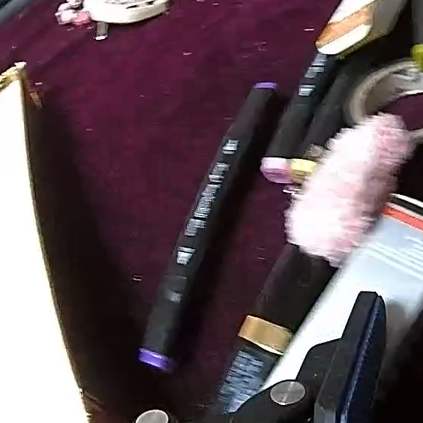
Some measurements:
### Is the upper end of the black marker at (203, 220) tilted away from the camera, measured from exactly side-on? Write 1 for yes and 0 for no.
1

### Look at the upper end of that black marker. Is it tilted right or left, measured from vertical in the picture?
Right

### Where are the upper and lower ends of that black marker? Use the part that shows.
(271, 81) and (150, 365)

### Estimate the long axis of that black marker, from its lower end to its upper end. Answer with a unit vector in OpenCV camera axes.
(0.38, -0.84, 0.39)

